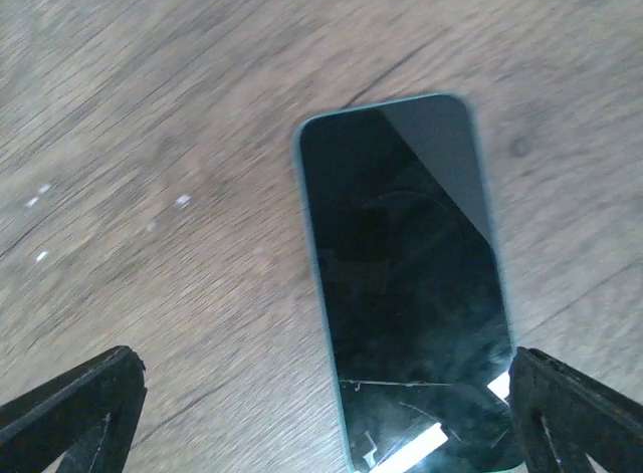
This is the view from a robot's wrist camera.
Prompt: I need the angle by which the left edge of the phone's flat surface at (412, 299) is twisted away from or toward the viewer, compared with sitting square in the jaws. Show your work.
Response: Normal (right, down, forward): (-0.08, 0.02, -1.00)
Line between the fingertips: (1.00, 0.00, -0.01)
Result: away by 4°

